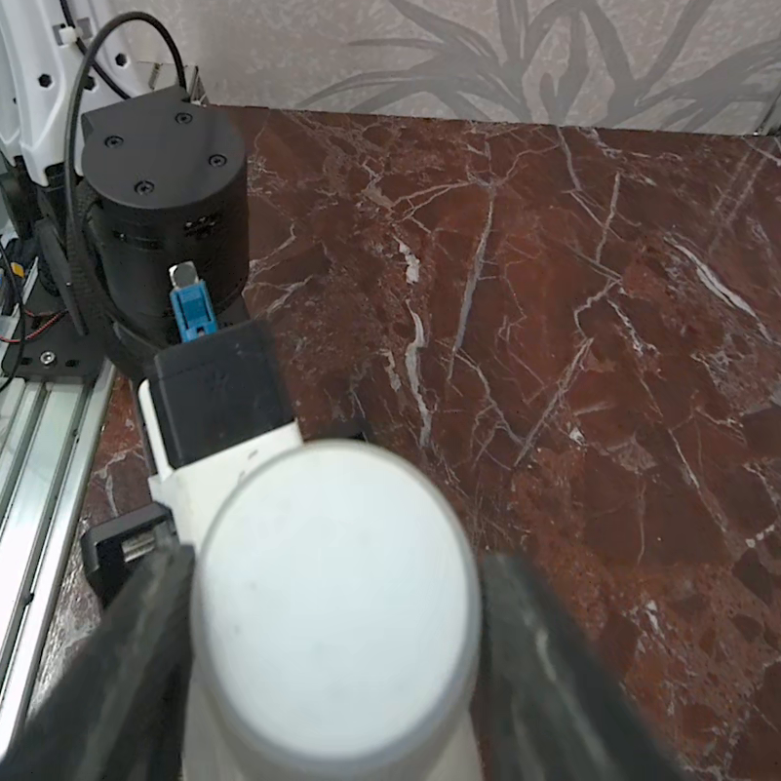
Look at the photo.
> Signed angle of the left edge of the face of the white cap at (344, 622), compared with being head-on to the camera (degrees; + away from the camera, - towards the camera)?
0
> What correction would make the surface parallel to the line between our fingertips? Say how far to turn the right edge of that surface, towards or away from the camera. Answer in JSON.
{"turn": "away", "degrees": 1}
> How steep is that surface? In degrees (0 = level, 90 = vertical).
6 degrees
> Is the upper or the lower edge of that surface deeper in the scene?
Upper
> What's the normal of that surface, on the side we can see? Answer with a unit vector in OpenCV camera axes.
(0.05, -0.48, -0.87)
